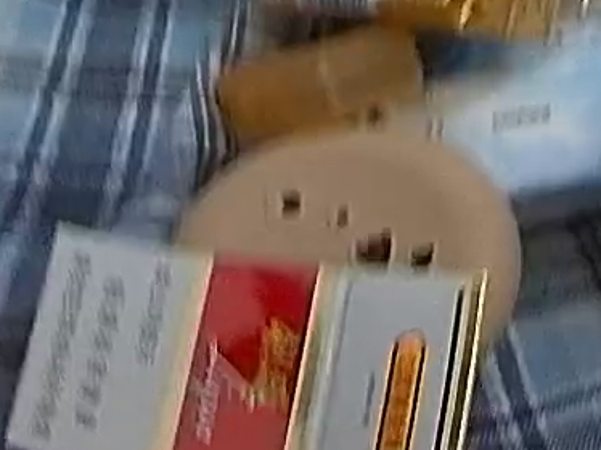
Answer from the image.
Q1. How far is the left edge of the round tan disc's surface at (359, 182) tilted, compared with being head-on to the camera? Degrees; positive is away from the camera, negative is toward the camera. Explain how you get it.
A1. Normal (right, down, forward): [-0.21, -0.38, -0.90]
Result: 11

